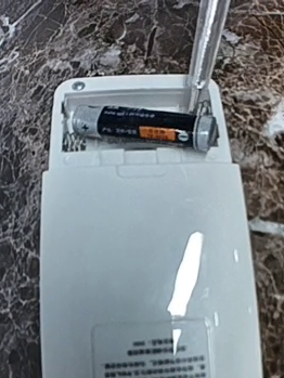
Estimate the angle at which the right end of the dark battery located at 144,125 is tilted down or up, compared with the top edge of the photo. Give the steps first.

Ends: right 217,136; left 71,118
Result: 7 degrees down

